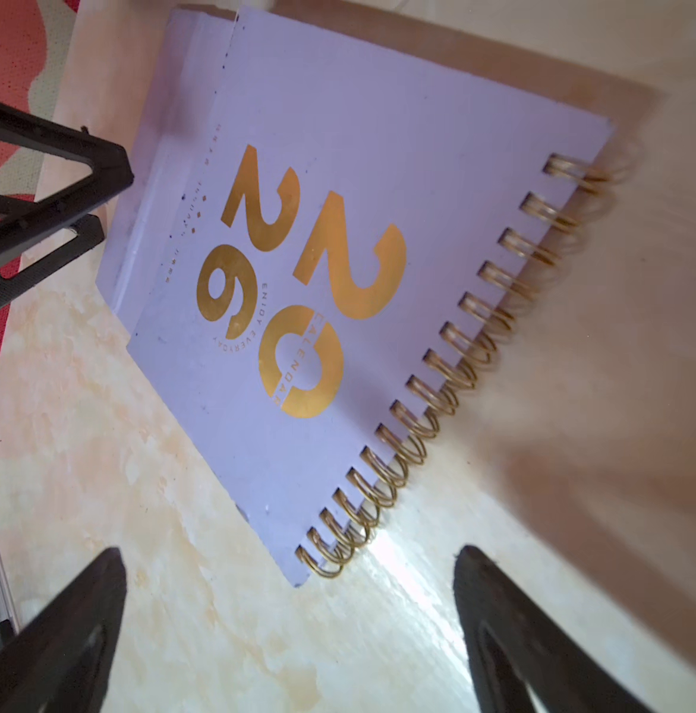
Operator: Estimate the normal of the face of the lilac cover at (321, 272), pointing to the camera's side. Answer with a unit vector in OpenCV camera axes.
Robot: x=-0.49, y=0.01, z=-0.87
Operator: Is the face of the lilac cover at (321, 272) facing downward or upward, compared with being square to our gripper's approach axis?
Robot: Upward
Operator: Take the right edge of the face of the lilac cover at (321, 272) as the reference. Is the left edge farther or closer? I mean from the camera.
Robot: Farther
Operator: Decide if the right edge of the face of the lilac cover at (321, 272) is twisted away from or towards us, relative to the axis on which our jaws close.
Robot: Towards us
